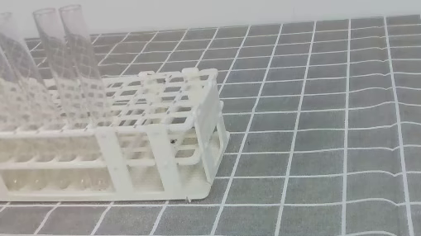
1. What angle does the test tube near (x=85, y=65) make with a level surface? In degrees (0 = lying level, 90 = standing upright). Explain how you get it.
Ends: upper (x=67, y=5); lower (x=103, y=121)
Axis, lower to upper (right, down, forward): (-0.15, -0.89, -0.42)
Up: (-0.16, -0.88, -0.44)
Result: 89 degrees
